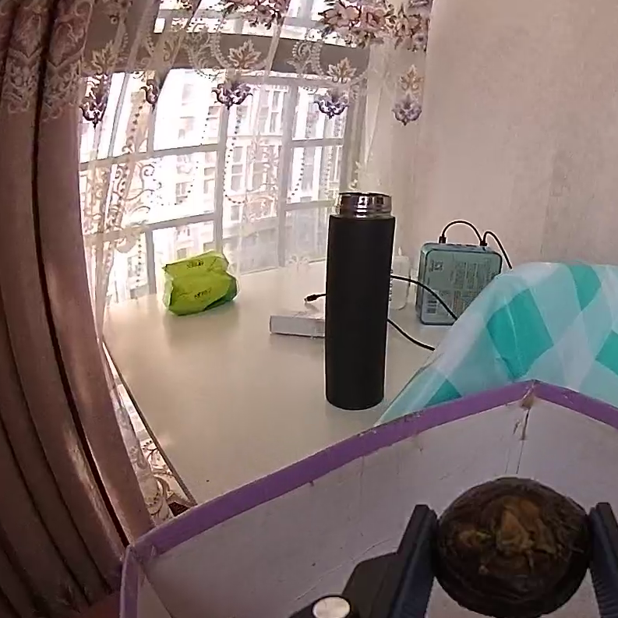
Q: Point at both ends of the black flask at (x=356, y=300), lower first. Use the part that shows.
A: (x=354, y=411) and (x=365, y=190)
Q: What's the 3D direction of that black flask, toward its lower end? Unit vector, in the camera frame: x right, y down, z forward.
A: (0.01, 0.96, 0.29)
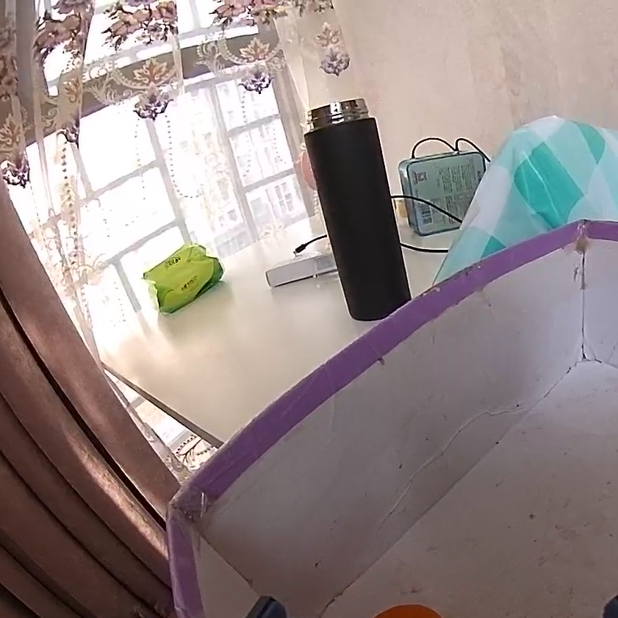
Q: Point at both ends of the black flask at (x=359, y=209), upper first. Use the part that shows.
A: (x=339, y=101) and (x=381, y=318)
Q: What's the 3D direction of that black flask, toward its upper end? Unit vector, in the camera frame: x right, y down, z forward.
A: (-0.27, -0.90, -0.33)
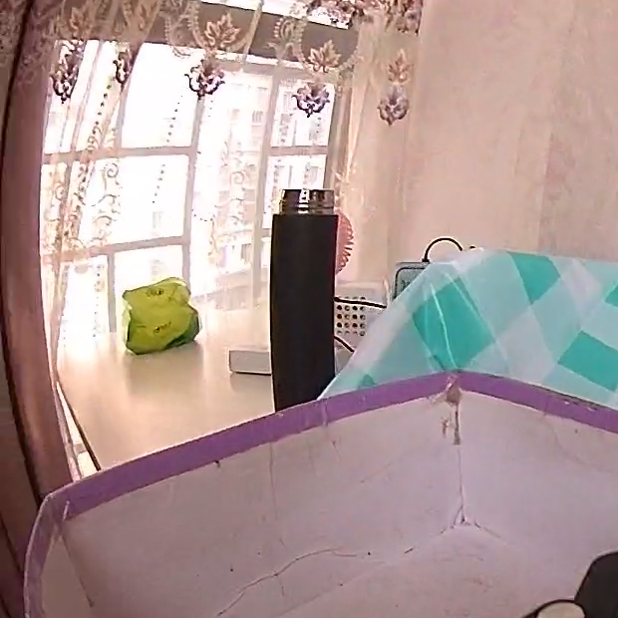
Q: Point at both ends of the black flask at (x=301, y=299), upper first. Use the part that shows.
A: (x=309, y=189) and (x=304, y=410)
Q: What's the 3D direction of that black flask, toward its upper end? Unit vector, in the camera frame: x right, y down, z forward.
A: (0.01, -0.99, -0.16)
